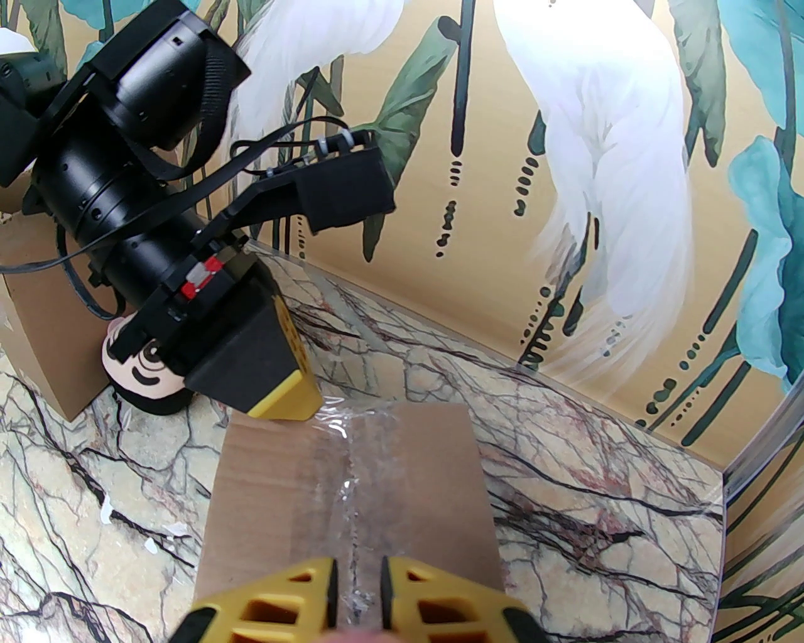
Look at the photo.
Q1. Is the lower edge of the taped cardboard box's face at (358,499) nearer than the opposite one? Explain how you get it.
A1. Normal (right, down, forward): (0.10, -0.78, -0.62)
Result: yes

